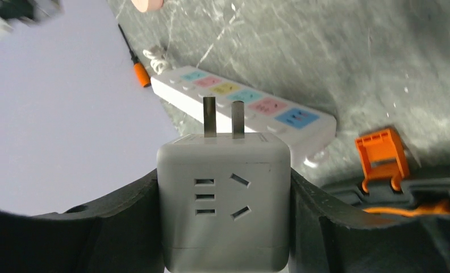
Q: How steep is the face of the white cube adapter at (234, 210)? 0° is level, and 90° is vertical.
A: 60°
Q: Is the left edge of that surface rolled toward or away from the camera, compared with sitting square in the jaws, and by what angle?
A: 0°
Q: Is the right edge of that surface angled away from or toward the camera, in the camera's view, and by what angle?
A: 1° toward
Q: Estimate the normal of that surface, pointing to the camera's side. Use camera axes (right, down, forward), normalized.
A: x=-0.06, y=0.05, z=-1.00
